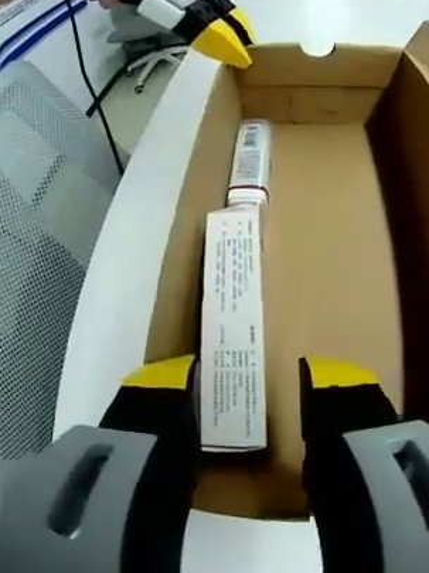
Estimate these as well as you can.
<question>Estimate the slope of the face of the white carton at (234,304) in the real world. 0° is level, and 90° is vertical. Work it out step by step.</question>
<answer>Normal (right, down, forward): x=-0.15, y=-0.38, z=-0.91
Up: x=-0.23, y=-0.36, z=-0.91
Result: 4°.</answer>
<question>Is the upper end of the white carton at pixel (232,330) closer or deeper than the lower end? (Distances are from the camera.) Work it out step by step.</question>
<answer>Ends: upper (233,206); lower (232,451)
Axis, lower to upper (right, down, forward): x=0.04, y=-0.93, z=0.36
Result: Deeper.</answer>
